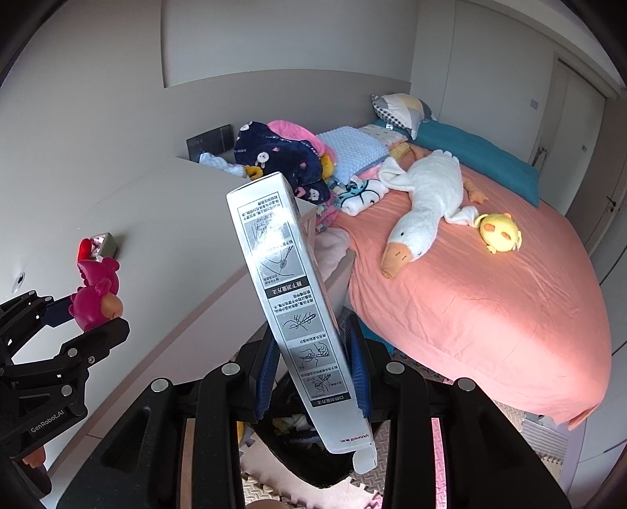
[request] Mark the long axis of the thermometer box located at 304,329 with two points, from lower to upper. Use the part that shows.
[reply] 364,472 and 252,180
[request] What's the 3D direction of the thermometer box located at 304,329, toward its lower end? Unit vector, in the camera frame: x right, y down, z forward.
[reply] x=0.33, y=0.94, z=-0.01
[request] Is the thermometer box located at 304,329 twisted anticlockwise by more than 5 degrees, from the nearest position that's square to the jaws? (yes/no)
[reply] Yes.
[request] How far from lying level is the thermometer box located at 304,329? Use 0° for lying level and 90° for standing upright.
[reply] 40 degrees.
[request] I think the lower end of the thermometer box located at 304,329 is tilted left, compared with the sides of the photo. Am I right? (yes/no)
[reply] No.
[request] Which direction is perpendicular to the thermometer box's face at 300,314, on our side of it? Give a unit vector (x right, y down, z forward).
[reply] x=-0.08, y=0.02, z=-1.00
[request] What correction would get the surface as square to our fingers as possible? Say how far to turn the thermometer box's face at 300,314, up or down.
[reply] Turn it down by 12 degrees.
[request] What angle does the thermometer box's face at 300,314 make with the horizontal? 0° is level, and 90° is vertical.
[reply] 46 degrees.
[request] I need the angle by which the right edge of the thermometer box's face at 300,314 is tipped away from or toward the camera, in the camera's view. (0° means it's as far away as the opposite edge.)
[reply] Toward the camera by 8 degrees.
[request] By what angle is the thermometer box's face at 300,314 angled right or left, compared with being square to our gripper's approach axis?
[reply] Left by 5 degrees.
